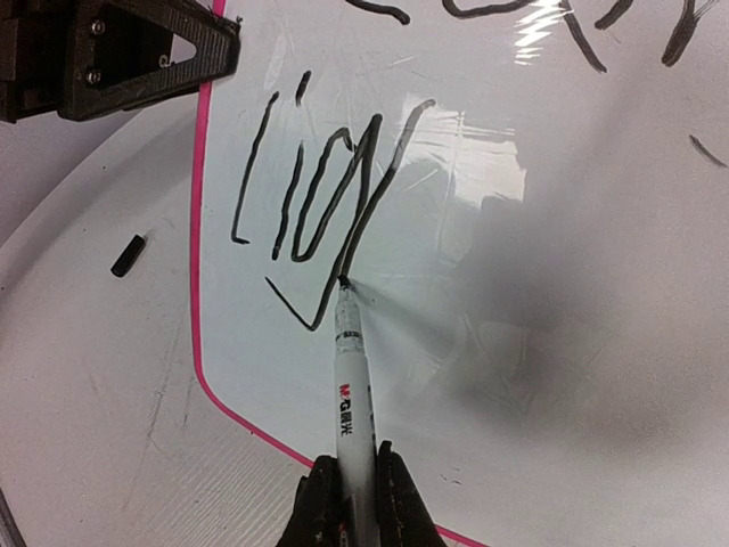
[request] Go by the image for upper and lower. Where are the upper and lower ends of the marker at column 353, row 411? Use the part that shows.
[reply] column 345, row 276 and column 363, row 546
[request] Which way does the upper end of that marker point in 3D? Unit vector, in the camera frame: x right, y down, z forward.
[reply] (-0.08, -0.63, 0.77)
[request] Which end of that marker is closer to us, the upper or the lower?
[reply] Lower
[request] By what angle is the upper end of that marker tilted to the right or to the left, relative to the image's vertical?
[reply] 4° left
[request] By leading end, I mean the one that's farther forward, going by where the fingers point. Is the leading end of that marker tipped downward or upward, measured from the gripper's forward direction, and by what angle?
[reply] 13° up
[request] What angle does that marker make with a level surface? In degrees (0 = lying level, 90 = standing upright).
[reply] 21°
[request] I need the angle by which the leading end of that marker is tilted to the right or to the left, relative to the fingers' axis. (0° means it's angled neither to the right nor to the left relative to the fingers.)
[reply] 3° left
